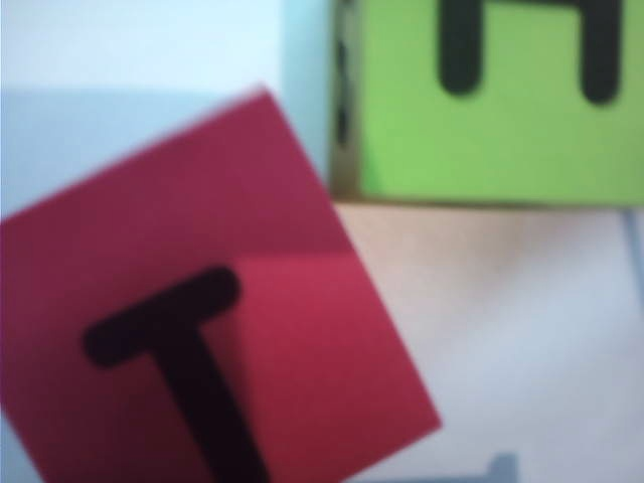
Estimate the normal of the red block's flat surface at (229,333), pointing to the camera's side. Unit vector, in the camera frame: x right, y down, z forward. (0.04, 0.02, -1.00)
